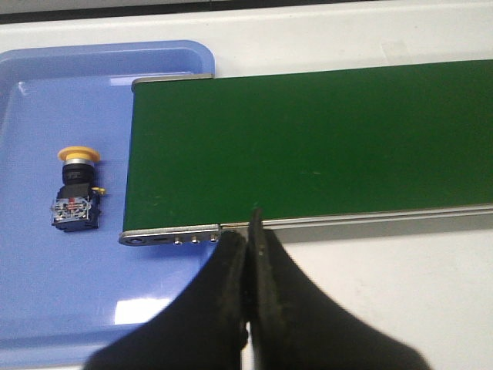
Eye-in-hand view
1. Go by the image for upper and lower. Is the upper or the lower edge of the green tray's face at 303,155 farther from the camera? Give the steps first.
Normal (right, down, forward): (-0.02, -0.43, -0.90)
Result: Upper.
